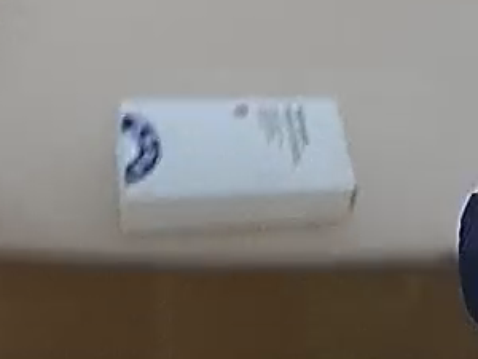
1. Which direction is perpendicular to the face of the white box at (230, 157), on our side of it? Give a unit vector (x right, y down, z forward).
[0.12, -0.51, -0.85]
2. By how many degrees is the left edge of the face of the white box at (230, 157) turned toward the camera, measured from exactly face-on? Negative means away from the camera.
8
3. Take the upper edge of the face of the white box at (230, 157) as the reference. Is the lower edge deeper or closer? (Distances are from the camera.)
closer
